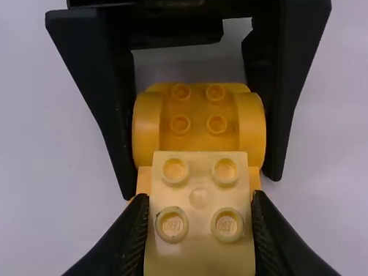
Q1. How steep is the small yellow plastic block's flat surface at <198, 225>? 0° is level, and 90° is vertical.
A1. 2 deg

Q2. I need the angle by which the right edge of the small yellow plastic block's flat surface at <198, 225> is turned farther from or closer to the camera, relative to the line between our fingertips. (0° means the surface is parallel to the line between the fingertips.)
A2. 0 deg

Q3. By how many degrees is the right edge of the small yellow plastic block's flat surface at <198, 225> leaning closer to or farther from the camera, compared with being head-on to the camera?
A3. 0 deg

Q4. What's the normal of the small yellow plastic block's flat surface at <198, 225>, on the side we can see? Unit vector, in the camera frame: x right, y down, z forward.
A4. [-0.05, -0.38, -0.92]

